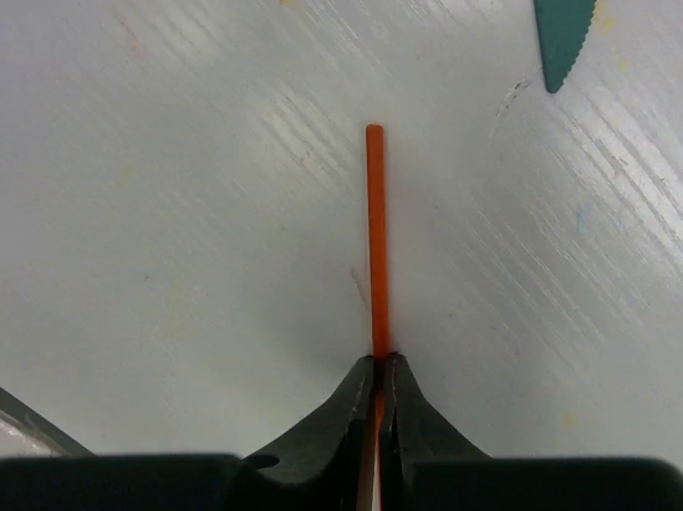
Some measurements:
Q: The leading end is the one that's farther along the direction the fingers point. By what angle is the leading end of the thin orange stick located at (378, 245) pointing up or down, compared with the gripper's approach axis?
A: 67 degrees up
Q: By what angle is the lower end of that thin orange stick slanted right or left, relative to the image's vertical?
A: 2 degrees right
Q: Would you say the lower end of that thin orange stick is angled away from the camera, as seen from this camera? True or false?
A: True
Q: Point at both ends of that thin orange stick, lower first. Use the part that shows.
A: (381, 361) and (374, 124)
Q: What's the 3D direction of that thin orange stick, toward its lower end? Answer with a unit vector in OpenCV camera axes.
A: [0.05, 0.93, 0.36]
